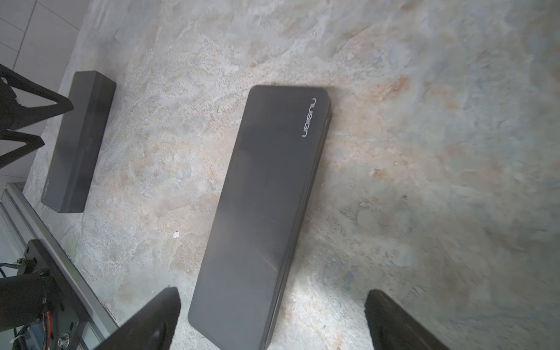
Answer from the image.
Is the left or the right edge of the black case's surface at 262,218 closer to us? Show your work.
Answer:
Normal (right, down, forward): x=-0.41, y=-0.17, z=-0.90
Result: Right
